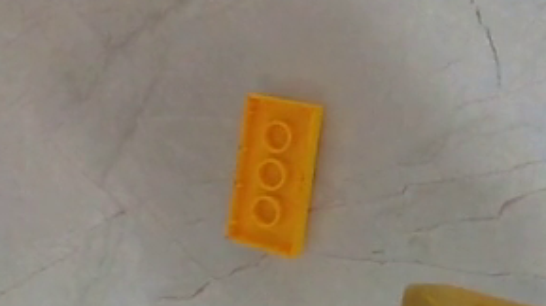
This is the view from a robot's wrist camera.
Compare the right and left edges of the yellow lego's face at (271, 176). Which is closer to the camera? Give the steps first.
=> Normal (right, down, forward): x=-0.42, y=0.06, z=-0.91
Result: The right edge
